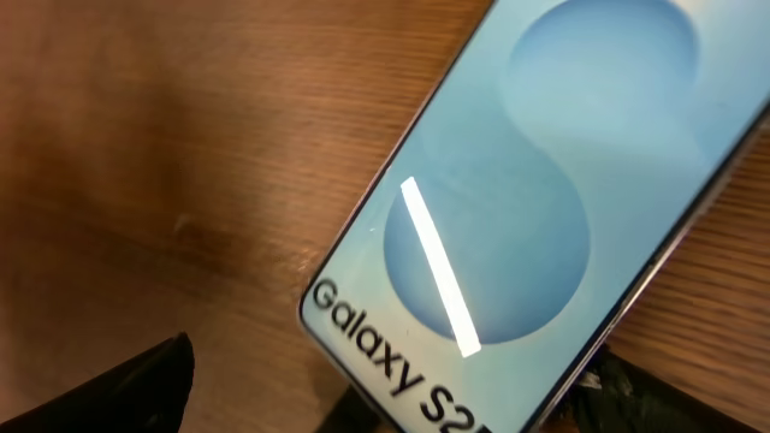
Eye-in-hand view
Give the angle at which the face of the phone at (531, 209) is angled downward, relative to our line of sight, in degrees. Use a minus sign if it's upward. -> -8
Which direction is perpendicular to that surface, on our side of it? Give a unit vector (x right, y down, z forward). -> (-0.31, -0.12, -0.94)
